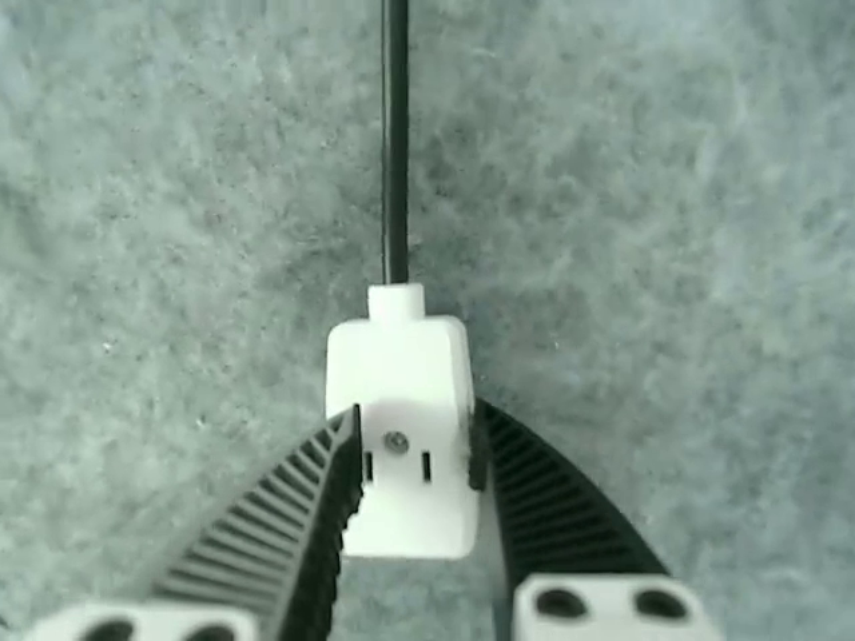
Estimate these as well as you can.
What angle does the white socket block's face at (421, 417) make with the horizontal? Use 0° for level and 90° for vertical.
14 deg
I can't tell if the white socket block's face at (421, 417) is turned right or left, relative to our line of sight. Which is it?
Left
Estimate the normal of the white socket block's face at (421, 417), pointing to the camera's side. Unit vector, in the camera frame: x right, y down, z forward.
(-0.18, 0.01, -0.98)
